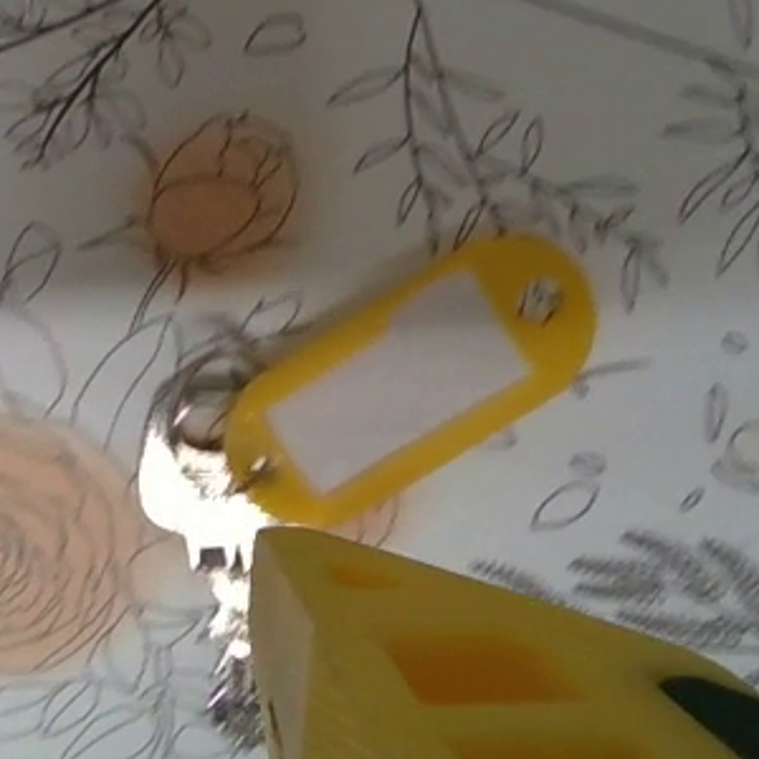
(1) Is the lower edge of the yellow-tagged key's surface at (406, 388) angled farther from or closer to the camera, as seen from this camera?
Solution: farther from the camera
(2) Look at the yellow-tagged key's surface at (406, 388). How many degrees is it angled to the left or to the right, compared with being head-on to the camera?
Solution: to the right by 15 degrees
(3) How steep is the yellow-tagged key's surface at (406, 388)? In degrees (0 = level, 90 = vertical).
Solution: 1 degree
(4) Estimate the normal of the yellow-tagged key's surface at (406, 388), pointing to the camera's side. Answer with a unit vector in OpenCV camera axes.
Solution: [0.21, 0.36, -0.91]
